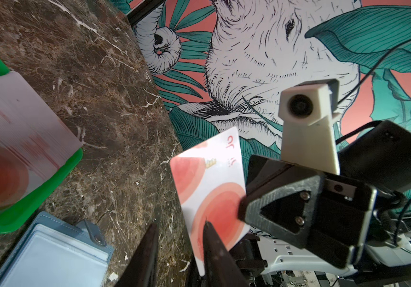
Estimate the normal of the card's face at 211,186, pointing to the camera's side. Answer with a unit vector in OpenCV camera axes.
x=0.57, y=0.16, z=-0.80
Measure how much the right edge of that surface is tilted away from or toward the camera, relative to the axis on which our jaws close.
26° away from the camera
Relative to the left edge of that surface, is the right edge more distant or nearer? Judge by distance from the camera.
more distant
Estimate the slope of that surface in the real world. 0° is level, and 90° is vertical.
51°
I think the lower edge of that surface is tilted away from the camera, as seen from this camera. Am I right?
yes
